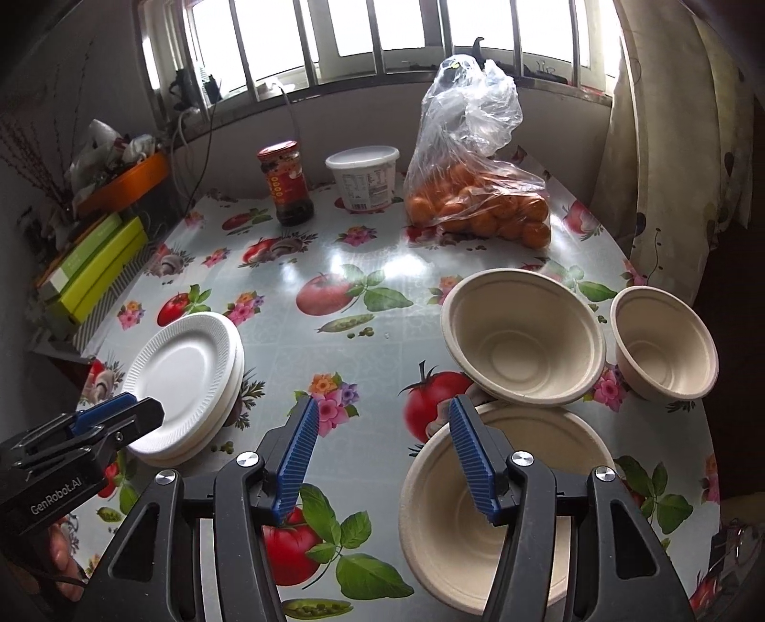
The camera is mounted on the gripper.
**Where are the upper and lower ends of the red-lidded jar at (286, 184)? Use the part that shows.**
(276, 144) and (298, 224)

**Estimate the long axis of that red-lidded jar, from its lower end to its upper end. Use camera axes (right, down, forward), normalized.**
[-0.10, -0.70, -0.71]

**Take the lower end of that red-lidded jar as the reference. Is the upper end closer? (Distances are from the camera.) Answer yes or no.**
yes

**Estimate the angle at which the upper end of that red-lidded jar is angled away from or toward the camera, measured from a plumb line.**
0 degrees

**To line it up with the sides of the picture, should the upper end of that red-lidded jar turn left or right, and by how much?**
turn it right by 15 degrees

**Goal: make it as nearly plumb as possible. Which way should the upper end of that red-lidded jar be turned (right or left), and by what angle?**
turn it left by 2 degrees

